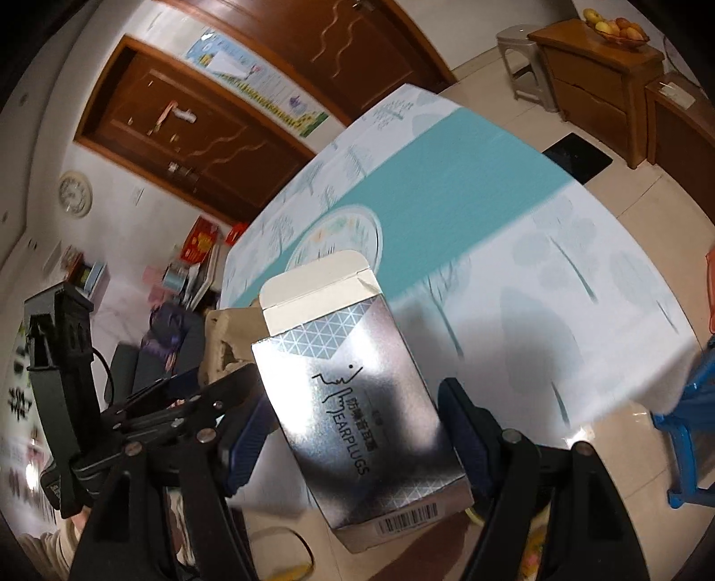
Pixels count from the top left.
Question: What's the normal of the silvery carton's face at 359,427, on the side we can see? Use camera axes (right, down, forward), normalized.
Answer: x=-0.01, y=-0.37, z=-0.93

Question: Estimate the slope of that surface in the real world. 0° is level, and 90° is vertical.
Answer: 40 deg

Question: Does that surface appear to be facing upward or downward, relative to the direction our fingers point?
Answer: upward

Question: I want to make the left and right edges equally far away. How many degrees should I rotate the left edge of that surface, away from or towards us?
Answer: 0 deg

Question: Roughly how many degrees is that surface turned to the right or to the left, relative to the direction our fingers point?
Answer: to the left by 1 deg

